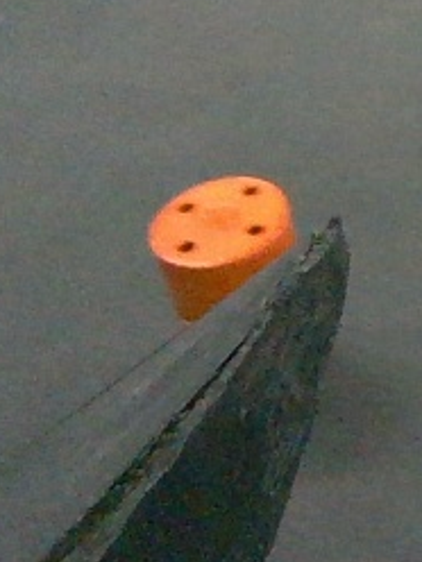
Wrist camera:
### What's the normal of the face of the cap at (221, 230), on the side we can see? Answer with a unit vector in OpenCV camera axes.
[-0.22, -0.70, -0.68]

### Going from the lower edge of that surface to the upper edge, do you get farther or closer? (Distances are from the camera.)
Farther

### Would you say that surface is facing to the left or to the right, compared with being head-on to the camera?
Left

